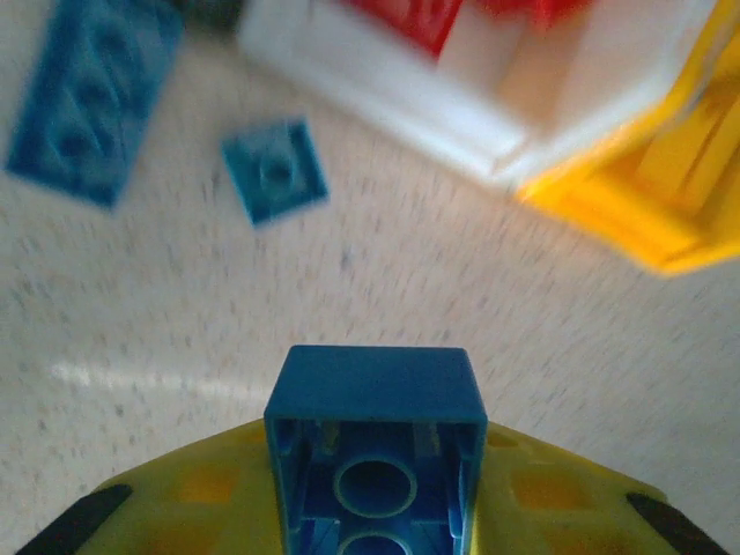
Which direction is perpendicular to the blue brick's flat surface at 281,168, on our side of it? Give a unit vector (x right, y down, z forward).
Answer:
x=0.33, y=0.29, z=-0.90
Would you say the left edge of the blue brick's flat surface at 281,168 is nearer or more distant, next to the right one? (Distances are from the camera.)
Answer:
nearer
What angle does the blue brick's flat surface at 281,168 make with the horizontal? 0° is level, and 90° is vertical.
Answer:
2°
